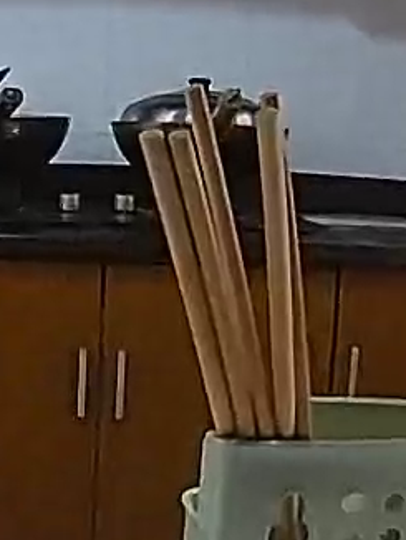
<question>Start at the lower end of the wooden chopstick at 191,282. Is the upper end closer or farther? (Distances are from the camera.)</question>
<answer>Closer</answer>
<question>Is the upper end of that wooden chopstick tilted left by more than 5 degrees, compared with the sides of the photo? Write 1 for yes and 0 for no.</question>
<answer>1</answer>
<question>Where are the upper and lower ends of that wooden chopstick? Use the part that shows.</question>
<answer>151,131 and 226,434</answer>
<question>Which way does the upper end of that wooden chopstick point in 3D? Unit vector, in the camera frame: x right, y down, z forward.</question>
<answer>x=-0.20, y=-0.83, z=-0.53</answer>
